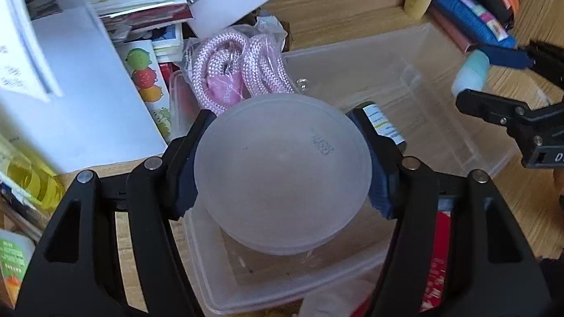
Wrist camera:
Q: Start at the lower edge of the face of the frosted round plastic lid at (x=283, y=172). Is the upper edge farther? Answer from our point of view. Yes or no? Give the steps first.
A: Normal (right, down, forward): [-0.01, -0.36, -0.93]
Result: yes
